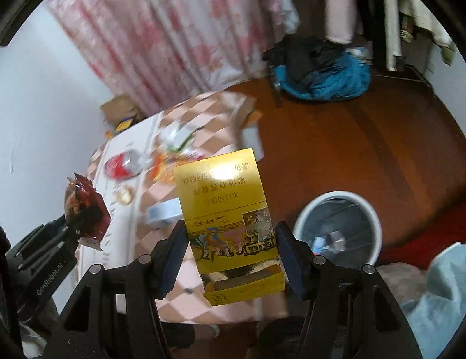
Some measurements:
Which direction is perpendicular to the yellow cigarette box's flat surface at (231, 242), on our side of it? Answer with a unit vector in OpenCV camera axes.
x=0.01, y=-0.18, z=-0.98

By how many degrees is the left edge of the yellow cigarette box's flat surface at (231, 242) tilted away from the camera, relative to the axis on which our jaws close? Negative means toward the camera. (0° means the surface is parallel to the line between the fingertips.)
0

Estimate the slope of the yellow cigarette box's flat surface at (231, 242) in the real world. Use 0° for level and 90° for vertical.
22 degrees

